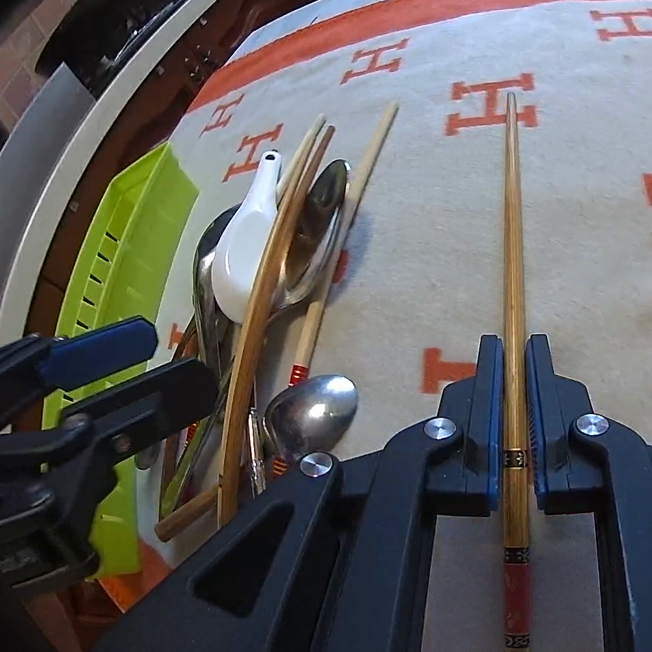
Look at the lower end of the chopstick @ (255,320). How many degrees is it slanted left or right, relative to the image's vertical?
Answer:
14° left
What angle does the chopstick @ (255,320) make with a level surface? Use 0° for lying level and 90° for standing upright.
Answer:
4°
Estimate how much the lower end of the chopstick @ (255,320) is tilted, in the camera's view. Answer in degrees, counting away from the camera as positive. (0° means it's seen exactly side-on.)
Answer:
-9
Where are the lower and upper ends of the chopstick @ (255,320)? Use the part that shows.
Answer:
(226,526) and (326,123)
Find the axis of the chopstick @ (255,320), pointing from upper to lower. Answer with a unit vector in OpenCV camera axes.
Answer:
(-0.24, 0.96, -0.15)
